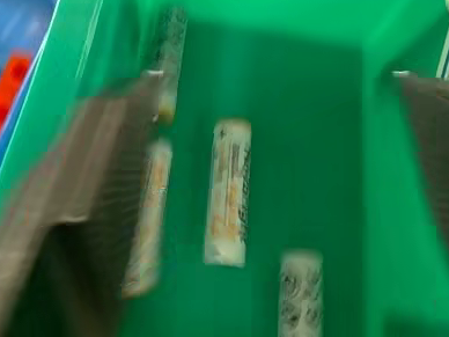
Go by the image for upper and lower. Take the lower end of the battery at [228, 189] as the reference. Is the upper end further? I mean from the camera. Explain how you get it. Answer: Ends: upper [232, 119]; lower [224, 265]
Axis, lower to upper (right, down, forward): x=0.06, y=-0.98, z=0.19
Result: Yes
